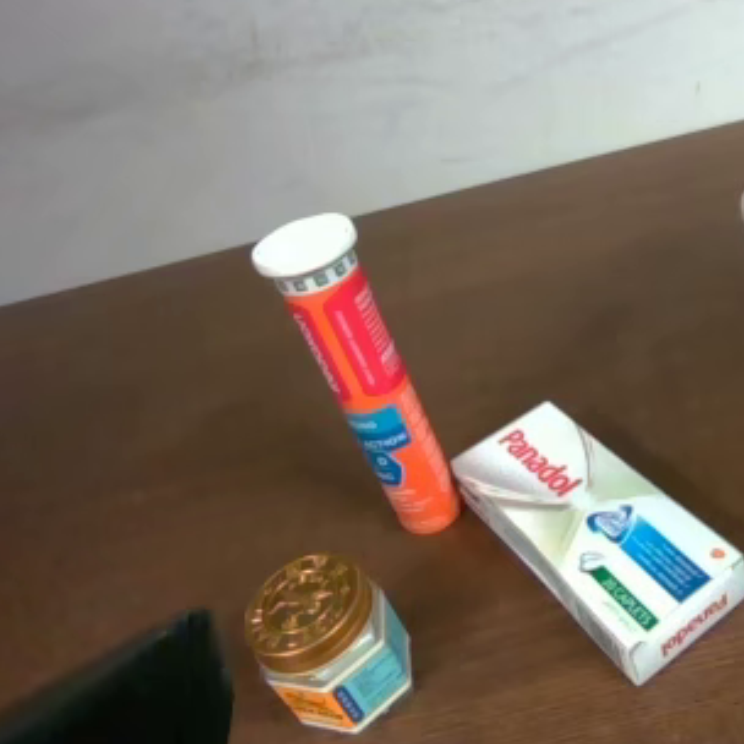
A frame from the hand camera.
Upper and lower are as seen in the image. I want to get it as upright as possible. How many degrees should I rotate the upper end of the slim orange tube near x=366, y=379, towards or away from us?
turn it away from us by 3°

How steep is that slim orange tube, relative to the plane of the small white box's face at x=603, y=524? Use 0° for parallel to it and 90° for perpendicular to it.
88°

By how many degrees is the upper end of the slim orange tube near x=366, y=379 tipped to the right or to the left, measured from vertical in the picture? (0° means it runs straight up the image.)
left by 26°

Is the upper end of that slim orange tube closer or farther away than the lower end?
closer

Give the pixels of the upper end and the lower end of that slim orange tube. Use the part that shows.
x=289, y=223 and x=439, y=529

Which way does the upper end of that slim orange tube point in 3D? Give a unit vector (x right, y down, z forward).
x=-0.34, y=-0.74, z=-0.58

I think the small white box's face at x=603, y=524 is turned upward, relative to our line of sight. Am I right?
yep

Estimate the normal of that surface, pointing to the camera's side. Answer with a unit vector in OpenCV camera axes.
x=-0.34, y=-0.76, z=-0.56

